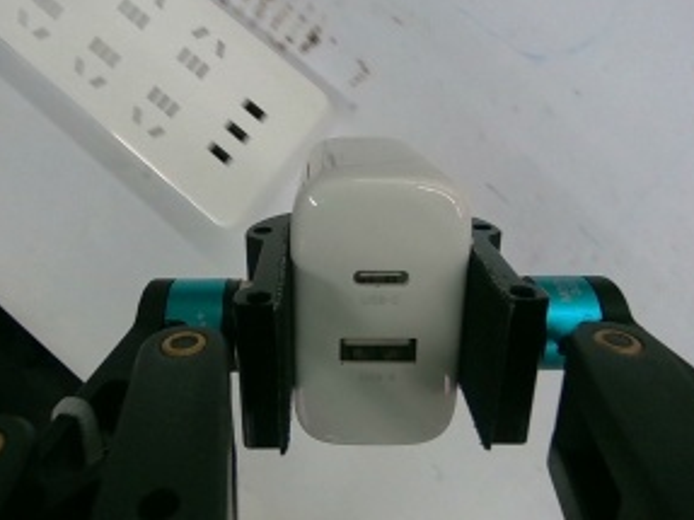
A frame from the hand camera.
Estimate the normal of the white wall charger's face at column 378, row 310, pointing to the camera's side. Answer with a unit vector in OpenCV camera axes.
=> (0.05, 0.31, -0.95)
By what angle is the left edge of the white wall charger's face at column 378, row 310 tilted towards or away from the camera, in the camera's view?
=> towards by 7 deg
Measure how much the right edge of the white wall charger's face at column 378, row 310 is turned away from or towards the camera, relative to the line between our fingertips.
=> towards by 1 deg
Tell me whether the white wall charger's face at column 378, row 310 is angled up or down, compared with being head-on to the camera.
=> down
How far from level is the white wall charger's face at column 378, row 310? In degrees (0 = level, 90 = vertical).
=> 15 deg
